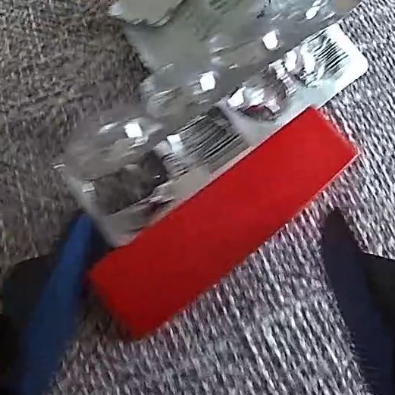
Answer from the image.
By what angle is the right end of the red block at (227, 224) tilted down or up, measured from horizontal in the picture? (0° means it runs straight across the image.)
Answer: 39 deg up
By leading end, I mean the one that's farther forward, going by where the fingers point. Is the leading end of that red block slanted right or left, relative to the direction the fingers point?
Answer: right
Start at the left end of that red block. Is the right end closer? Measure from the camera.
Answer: no
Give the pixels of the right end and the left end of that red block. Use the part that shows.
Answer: (340, 130) and (110, 313)
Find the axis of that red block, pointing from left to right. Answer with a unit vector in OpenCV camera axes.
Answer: x=0.78, y=-0.60, z=0.19
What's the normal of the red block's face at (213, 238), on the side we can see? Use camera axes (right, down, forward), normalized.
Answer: x=0.13, y=-0.14, z=-0.98
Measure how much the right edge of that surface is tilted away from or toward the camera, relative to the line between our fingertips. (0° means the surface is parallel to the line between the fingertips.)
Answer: 8 deg away
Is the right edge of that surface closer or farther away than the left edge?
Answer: farther away
